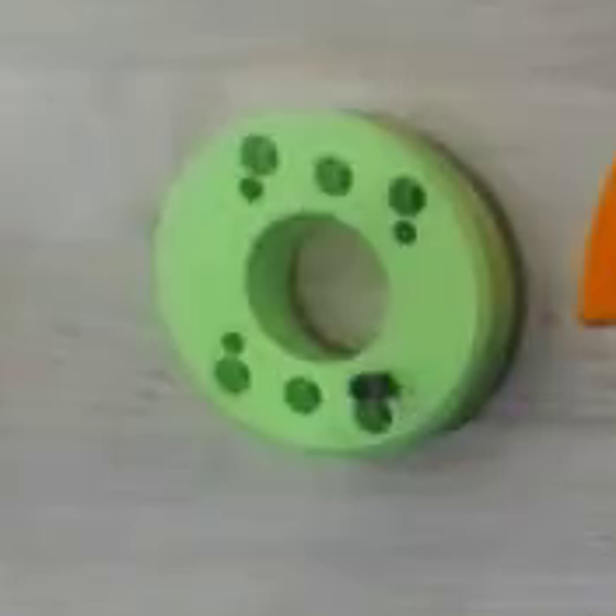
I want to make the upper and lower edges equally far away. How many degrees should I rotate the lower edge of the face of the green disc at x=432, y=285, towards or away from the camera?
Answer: Turn it 2° towards the camera.
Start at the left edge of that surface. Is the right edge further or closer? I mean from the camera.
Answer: Closer.
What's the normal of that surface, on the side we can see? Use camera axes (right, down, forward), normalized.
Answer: (-0.51, 0.05, -0.86)
